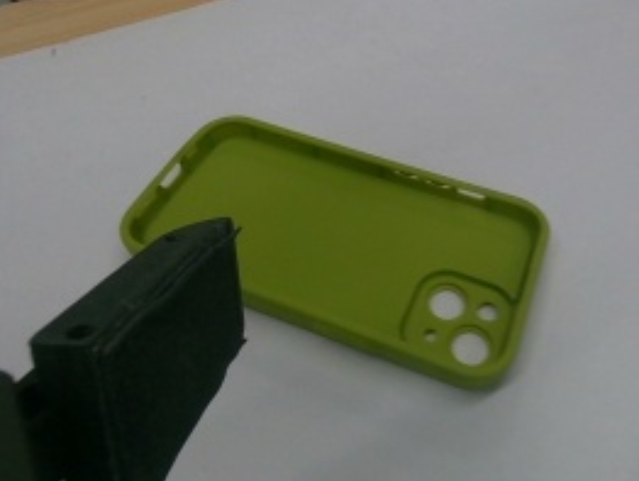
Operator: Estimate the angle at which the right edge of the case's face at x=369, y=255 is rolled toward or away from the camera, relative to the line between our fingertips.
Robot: away by 2 deg
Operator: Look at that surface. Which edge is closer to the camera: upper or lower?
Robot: lower
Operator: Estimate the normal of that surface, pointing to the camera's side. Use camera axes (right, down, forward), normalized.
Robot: [-0.13, -0.55, -0.83]
